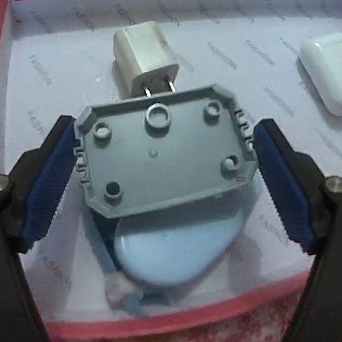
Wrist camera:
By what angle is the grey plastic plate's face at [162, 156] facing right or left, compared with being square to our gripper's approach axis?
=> 4° right
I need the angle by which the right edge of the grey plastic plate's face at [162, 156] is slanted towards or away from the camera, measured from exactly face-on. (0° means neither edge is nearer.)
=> 3° away
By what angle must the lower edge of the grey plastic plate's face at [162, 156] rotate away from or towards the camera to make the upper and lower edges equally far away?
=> turn it 8° away from the camera
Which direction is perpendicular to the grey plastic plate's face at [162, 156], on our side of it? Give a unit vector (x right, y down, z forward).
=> (0.09, -0.09, -0.99)
